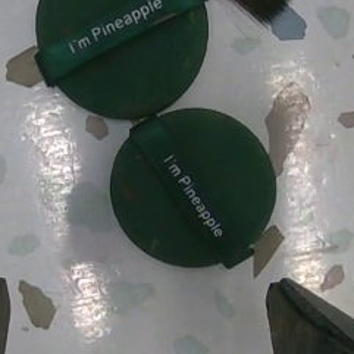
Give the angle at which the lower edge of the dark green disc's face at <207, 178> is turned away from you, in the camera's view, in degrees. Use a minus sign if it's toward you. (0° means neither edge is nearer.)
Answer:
3
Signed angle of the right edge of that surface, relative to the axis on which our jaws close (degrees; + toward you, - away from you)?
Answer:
-8
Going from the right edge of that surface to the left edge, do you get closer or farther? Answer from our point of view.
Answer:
closer
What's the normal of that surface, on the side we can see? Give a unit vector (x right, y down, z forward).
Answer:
x=0.20, y=0.04, z=-0.98
